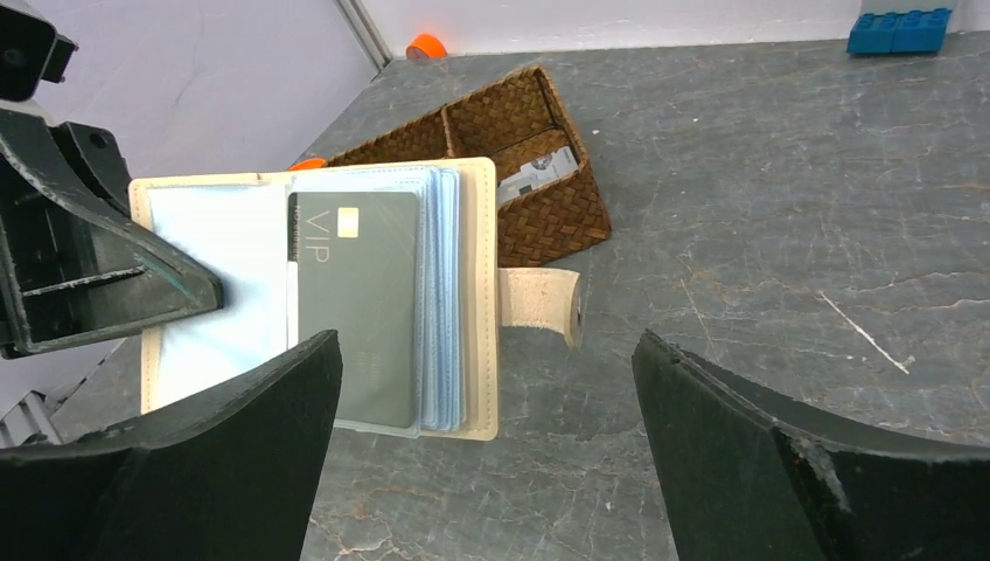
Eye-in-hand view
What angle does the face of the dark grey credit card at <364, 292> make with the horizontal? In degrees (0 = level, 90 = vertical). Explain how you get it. Normal (right, down, forward): x=-0.27, y=0.03, z=-0.96
Up: x=-0.37, y=-0.59, z=-0.71
Result: 40 degrees.
